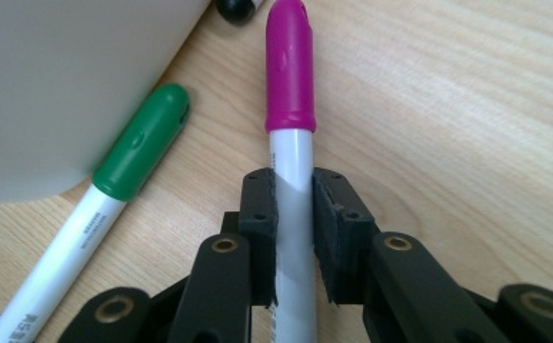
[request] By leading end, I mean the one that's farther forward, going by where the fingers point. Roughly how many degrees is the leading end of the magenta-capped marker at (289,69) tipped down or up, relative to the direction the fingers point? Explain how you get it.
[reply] Ends: upper (287,0); lower (290,131)
Axis, lower to upper (right, down, forward): (-0.02, -1.00, 0.04)
Fingers: (-0.04, -0.31, 0.95)
Result: 69 deg up.
